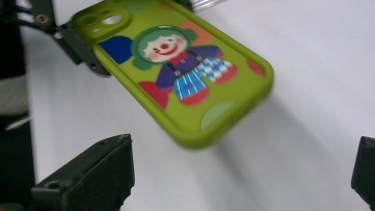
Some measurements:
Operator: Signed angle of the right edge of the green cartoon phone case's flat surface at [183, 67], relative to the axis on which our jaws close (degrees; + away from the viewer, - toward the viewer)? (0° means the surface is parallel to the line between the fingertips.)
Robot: -3
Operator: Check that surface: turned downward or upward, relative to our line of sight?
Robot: up
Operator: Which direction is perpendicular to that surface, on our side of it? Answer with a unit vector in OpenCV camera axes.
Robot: [-0.16, -0.57, -0.81]
